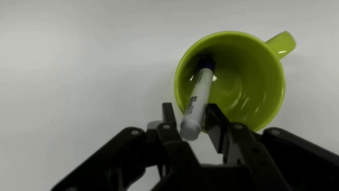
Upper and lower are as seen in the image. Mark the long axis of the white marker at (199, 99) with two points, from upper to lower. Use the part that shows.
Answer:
(210, 58) and (188, 140)
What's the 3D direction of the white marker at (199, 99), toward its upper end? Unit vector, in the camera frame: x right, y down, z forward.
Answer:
x=0.25, y=-0.54, z=0.80
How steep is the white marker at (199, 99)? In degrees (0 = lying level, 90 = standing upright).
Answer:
53 deg
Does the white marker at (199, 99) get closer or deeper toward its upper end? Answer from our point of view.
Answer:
deeper
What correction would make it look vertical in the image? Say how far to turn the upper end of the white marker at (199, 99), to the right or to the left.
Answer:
turn it left by 15 deg
